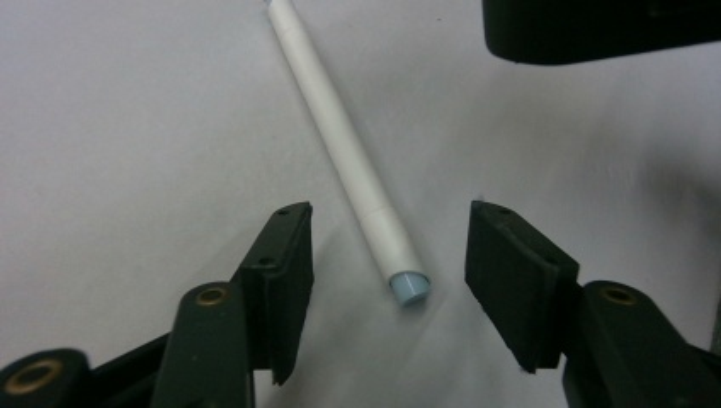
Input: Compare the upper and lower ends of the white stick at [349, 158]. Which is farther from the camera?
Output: upper
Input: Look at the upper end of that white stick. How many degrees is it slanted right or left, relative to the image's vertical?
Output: left by 25°
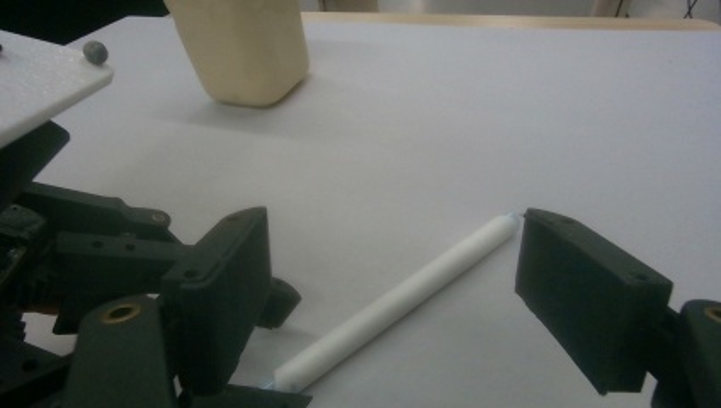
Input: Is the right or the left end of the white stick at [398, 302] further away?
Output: right
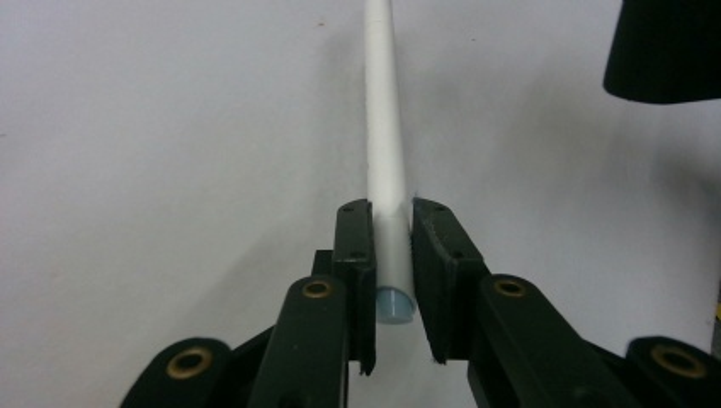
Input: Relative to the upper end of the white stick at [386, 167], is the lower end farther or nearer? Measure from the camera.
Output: nearer
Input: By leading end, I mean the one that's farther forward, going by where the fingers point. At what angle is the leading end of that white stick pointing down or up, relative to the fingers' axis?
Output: up by 44°
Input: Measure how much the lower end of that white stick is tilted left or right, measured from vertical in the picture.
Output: right by 4°
